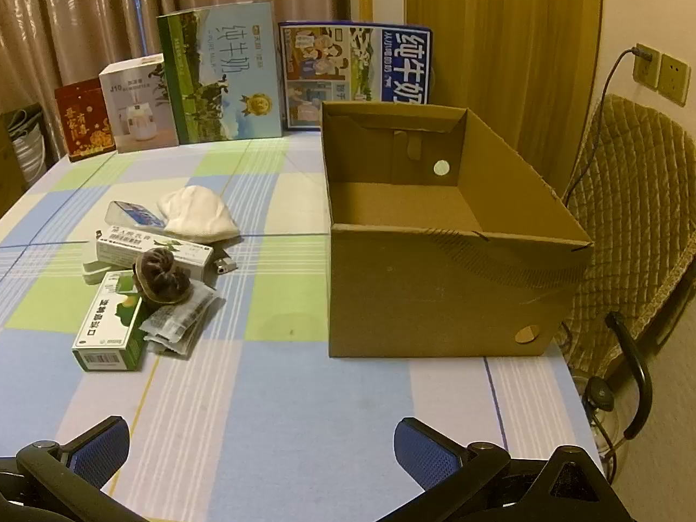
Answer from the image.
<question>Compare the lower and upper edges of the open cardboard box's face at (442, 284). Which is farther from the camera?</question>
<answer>Lower.</answer>
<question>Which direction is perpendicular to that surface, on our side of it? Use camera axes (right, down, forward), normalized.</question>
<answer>(0.05, 0.60, -0.80)</answer>
